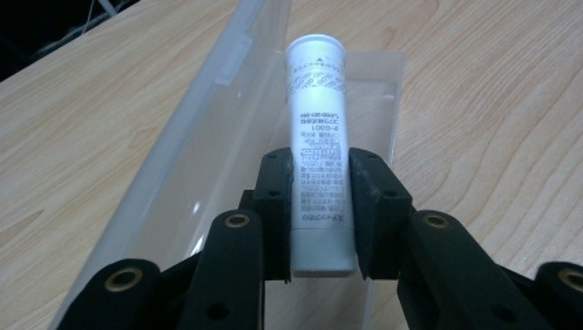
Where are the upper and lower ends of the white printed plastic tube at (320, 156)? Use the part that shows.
(315, 34) and (324, 275)
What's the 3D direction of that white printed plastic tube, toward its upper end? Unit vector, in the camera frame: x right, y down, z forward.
x=0.00, y=-0.94, z=0.34
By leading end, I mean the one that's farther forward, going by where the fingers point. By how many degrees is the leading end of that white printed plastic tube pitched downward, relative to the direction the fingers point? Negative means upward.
-53
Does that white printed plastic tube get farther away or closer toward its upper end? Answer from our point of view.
farther away
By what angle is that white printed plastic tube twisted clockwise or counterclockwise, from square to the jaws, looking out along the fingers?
0 deg
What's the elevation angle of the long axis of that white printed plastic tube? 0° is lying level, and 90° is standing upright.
12 deg
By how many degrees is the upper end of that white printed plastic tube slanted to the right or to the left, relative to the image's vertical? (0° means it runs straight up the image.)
to the left by 2 deg
